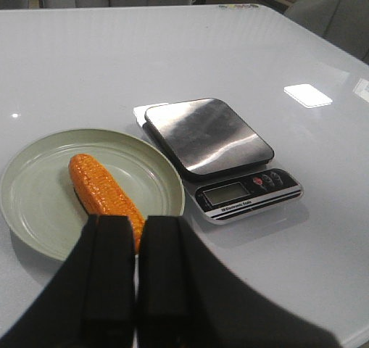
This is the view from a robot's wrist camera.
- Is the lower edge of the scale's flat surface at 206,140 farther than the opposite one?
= No
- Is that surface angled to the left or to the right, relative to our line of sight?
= Right
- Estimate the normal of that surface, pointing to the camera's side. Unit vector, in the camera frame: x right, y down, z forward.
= [0.24, -0.70, -0.67]
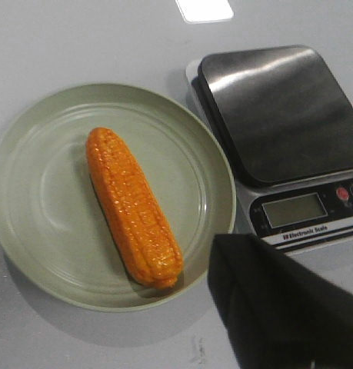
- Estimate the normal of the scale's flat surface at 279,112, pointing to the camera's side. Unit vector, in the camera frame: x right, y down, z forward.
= [0.30, -0.41, -0.86]
